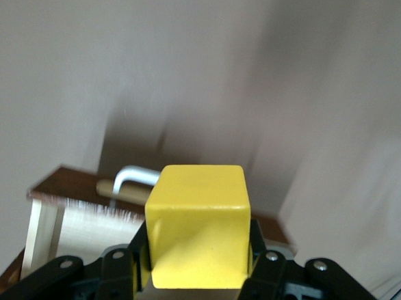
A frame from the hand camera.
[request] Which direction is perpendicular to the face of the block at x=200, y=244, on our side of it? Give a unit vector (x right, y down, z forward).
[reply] (-0.07, 0.26, -0.96)
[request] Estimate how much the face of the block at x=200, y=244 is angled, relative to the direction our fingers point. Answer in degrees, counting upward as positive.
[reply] -5
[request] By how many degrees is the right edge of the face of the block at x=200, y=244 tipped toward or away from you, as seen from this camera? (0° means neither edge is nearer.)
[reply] Toward by 4 degrees.
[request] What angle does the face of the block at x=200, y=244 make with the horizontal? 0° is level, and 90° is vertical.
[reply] 8 degrees.
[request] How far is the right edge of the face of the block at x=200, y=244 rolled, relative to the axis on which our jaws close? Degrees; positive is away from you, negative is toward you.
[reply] 0
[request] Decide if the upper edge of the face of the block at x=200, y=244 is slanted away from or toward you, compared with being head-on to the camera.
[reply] Toward.
